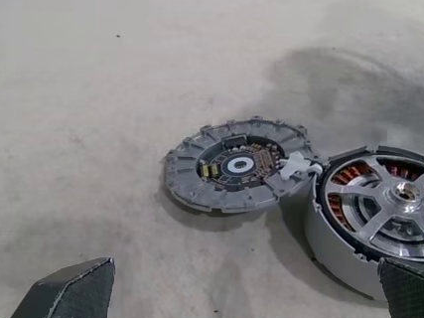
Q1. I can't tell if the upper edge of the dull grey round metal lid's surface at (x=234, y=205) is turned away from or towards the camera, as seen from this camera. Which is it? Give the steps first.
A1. Normal (right, down, forward): [-0.17, -0.84, -0.51]
Result: Away.

